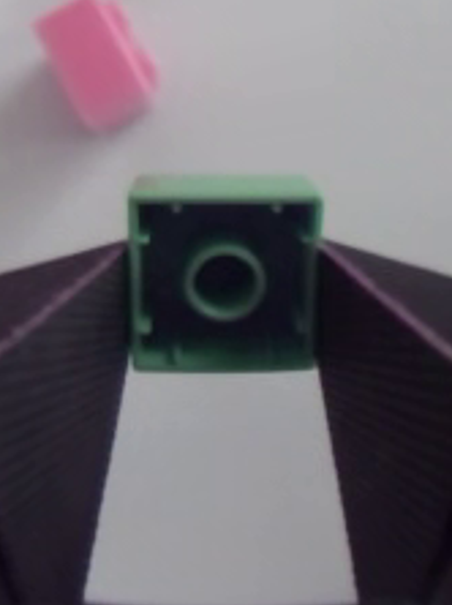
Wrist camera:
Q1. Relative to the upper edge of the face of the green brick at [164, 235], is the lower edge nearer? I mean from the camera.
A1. no

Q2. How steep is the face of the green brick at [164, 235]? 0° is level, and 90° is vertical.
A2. 11 degrees

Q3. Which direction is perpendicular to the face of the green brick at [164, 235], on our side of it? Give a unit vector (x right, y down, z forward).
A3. x=0.02, y=0.34, z=-0.94

